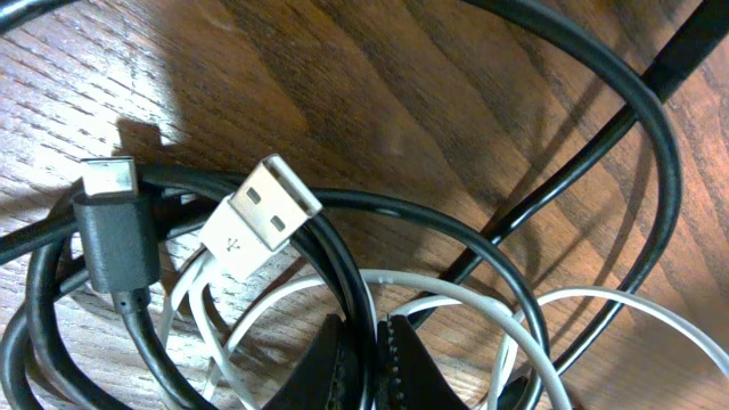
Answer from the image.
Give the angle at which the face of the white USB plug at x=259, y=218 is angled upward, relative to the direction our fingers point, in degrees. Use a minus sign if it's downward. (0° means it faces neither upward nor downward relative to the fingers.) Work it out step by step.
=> Normal (right, down, forward): x=-0.24, y=0.28, z=-0.93
Fingers: x=0.01, y=-0.44, z=0.90
Result: 9
